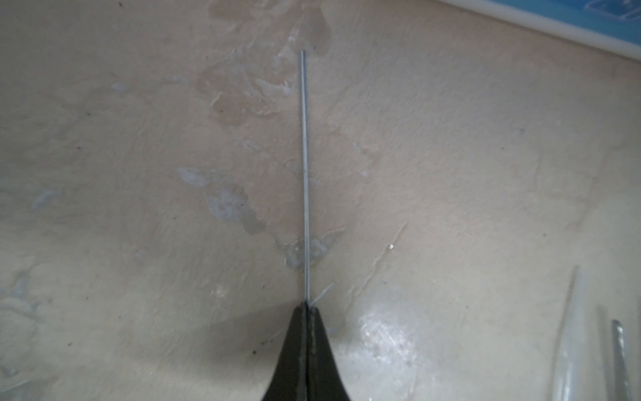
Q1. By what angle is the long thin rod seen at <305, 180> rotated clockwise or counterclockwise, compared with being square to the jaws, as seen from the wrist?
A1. counterclockwise by 1°

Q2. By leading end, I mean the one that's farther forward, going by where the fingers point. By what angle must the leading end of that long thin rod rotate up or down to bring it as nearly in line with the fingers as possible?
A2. turn it down by 66°

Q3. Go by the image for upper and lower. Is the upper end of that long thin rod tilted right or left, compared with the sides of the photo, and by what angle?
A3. left by 1°

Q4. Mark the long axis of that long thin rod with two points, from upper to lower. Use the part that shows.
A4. <302, 49> and <308, 304>

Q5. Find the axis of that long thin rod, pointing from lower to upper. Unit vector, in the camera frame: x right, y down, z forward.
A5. (-0.02, -1.00, -0.07)

